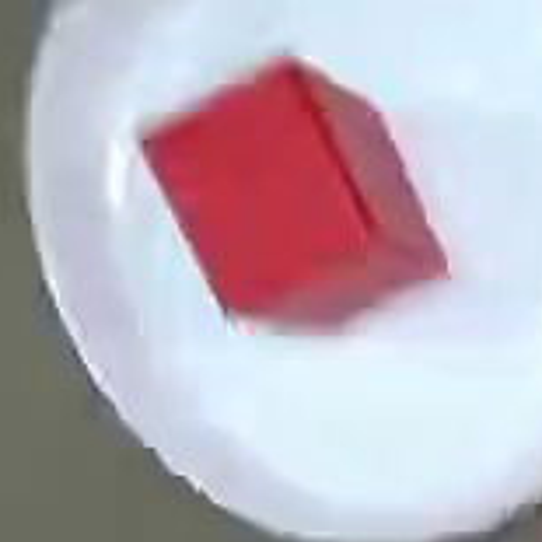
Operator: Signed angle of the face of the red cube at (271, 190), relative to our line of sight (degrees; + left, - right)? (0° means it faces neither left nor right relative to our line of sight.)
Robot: 26
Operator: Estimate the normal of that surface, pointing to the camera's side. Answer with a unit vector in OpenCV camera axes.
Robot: (-0.44, -0.07, -0.90)
